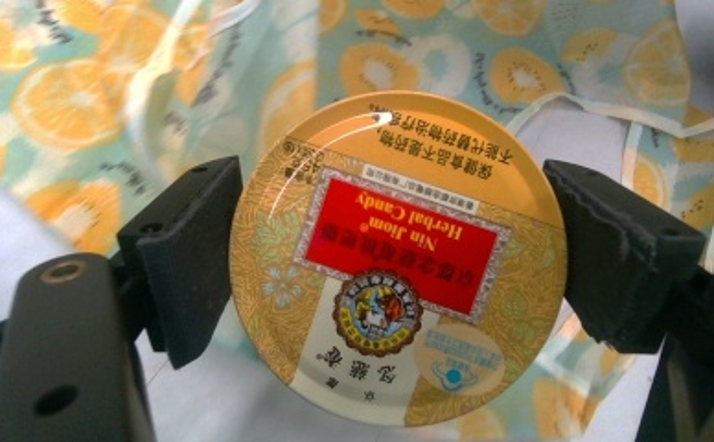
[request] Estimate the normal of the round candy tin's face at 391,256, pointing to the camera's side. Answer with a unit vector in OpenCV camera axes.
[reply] [-0.03, 0.00, -1.00]
